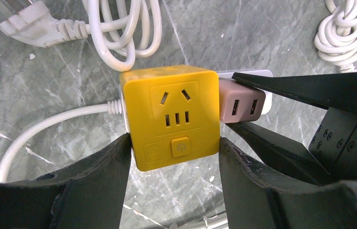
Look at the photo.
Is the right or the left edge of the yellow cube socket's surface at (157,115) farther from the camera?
right
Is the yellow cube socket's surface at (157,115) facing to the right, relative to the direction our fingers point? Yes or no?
yes
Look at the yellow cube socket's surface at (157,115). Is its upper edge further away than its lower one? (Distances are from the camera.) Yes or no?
no
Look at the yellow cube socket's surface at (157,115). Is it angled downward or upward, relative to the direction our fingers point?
up
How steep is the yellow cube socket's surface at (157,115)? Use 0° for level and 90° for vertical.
2°
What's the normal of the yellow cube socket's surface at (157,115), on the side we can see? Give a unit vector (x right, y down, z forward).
[0.29, 0.27, -0.92]
